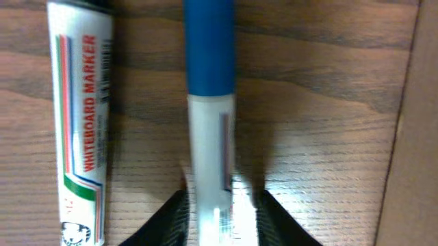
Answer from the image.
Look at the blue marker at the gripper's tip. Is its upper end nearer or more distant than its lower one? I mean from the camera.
Nearer.

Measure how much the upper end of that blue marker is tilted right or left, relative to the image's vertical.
Left by 1°.

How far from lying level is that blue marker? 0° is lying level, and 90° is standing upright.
1°.

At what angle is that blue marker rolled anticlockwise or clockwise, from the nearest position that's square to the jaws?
Anticlockwise by 1°.

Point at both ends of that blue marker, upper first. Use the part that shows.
(209, 0) and (213, 245)

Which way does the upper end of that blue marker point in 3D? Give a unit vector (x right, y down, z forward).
x=-0.01, y=-0.95, z=-0.30

